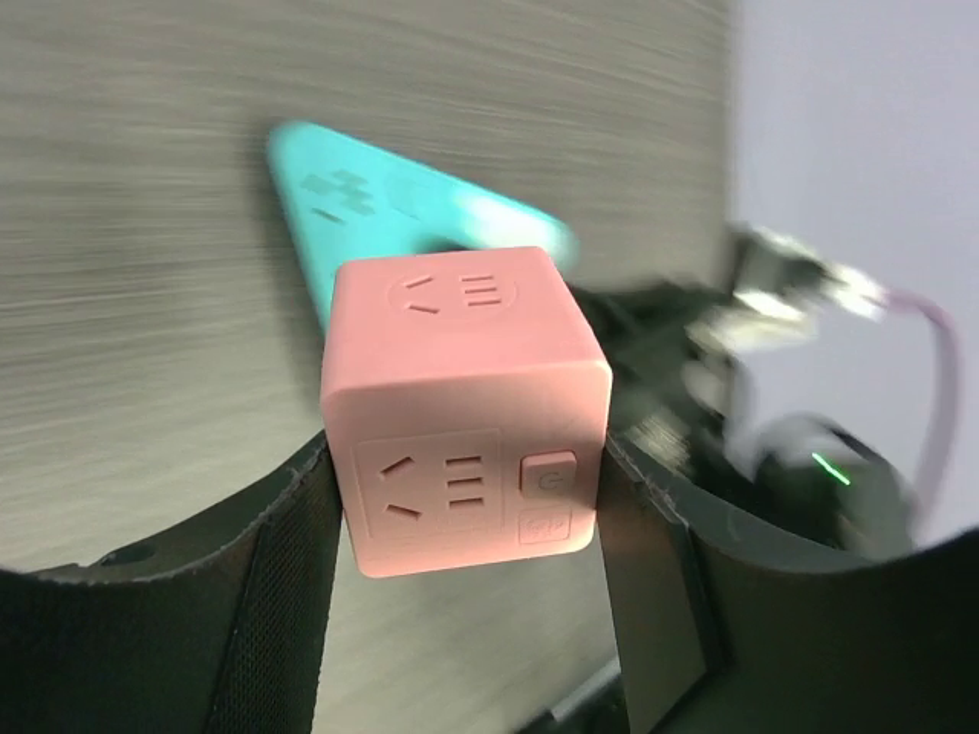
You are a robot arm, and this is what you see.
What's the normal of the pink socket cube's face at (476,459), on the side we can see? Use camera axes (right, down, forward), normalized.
x=0.14, y=0.51, z=-0.85
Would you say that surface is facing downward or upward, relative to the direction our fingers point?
up
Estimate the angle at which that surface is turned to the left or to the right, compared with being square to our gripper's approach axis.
8 deg right
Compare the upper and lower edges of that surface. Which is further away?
lower
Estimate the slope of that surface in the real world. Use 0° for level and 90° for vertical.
42 deg
